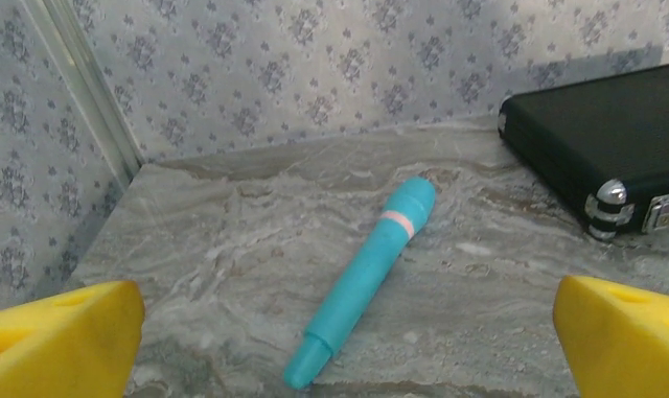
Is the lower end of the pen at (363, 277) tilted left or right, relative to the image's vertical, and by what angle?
33 deg left
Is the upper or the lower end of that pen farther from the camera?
upper
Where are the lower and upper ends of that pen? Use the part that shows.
(291, 386) and (427, 180)
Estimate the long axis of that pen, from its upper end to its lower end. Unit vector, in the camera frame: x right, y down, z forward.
x=-0.55, y=0.64, z=-0.54
